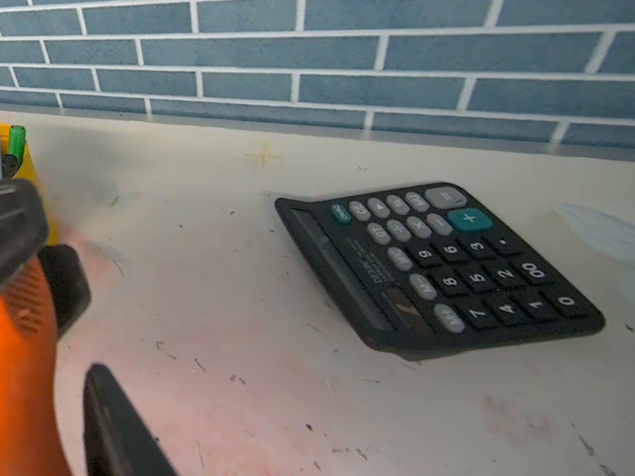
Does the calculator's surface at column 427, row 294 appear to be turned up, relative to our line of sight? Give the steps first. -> Normal (right, down, forward): x=0.20, y=-0.64, z=-0.74
Result: yes
